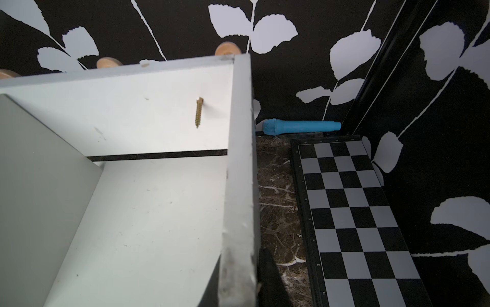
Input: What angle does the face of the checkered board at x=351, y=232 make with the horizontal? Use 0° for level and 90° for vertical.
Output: 0°.
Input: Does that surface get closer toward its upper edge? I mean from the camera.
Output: Nope.
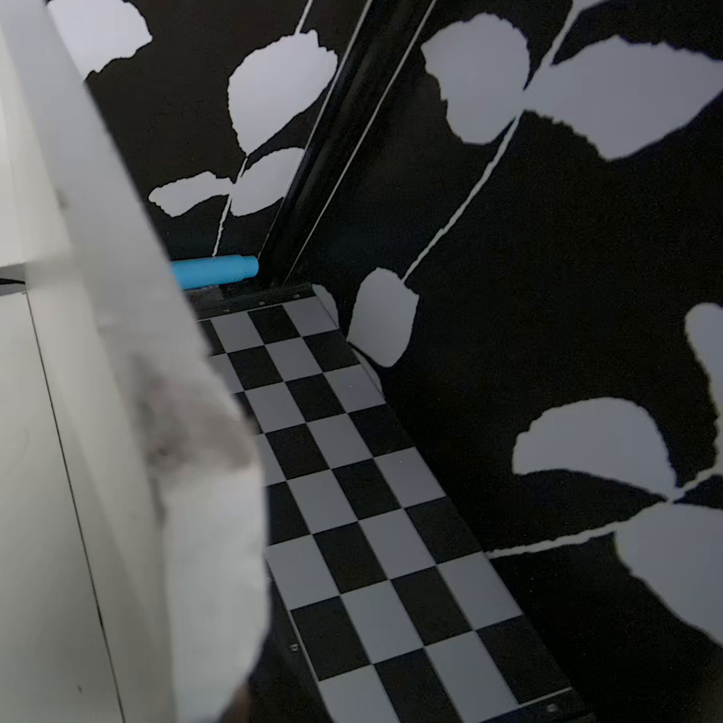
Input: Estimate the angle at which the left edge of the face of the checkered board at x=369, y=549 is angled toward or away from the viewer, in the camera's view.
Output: Toward by 30°.
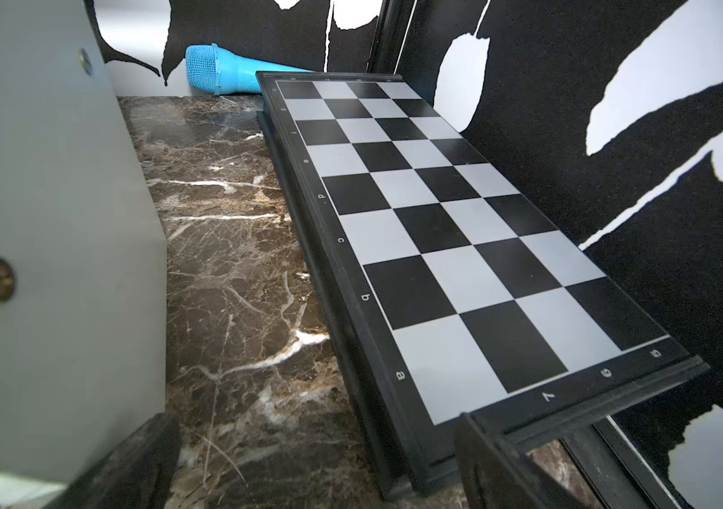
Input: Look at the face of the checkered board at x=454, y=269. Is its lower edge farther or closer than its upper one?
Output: Closer.
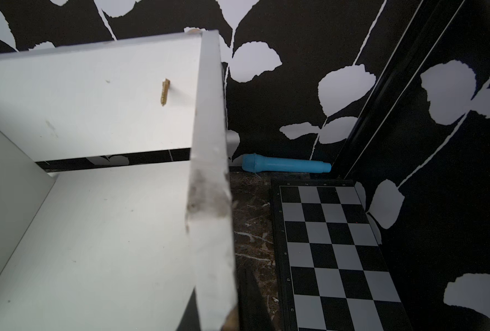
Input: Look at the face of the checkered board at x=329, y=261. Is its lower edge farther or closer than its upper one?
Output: Closer.
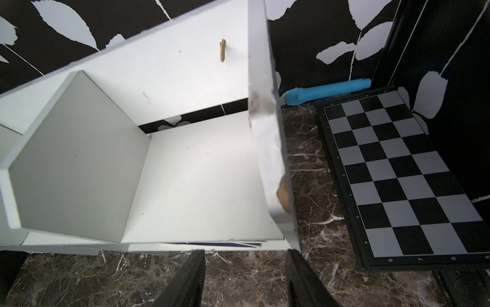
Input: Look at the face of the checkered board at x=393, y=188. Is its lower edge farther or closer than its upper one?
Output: Closer.
